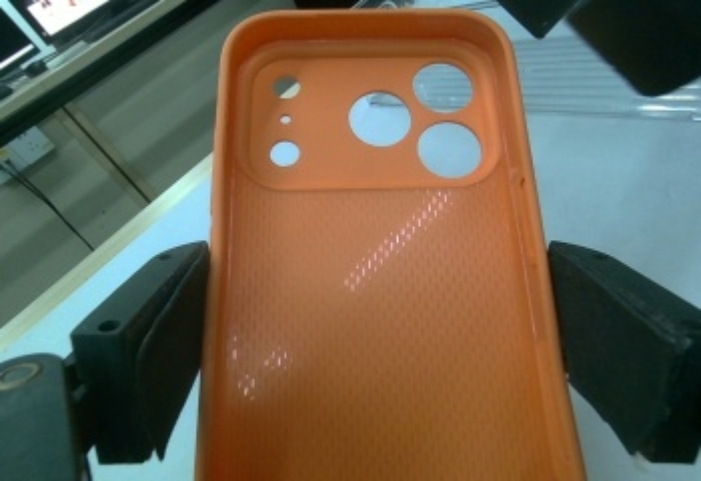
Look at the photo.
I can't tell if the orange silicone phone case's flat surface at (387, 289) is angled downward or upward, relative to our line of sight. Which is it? up
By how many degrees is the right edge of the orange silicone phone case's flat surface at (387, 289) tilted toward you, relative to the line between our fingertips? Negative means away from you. 0
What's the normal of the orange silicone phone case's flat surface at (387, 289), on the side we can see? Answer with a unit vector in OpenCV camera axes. [0.03, -0.29, -0.96]
